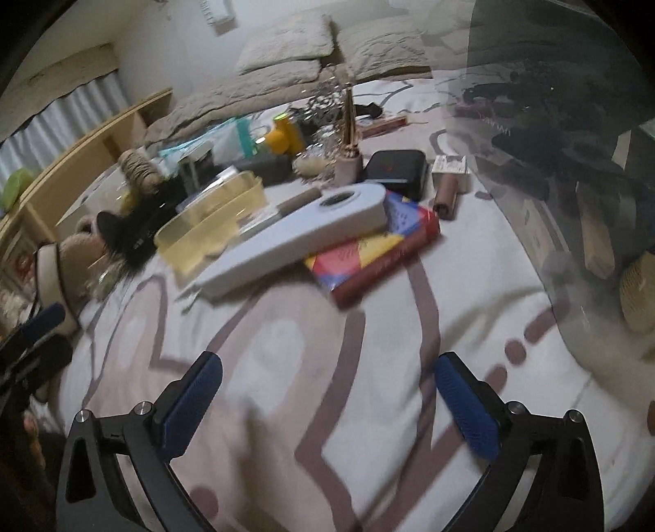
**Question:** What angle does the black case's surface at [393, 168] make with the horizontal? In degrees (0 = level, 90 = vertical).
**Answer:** 2 degrees

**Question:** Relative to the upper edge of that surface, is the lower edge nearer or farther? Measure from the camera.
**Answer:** nearer

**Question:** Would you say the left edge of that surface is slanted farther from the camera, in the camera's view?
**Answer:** yes

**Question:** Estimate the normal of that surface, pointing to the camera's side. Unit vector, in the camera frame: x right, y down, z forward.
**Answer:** x=-0.27, y=-0.64, z=-0.72

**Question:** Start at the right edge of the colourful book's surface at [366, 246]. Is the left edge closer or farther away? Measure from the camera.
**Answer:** farther away

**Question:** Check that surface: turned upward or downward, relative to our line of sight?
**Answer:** up

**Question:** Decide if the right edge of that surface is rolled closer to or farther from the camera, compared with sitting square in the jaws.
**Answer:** closer

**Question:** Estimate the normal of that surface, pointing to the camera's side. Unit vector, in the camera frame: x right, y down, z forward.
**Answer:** x=-0.28, y=-0.62, z=-0.73

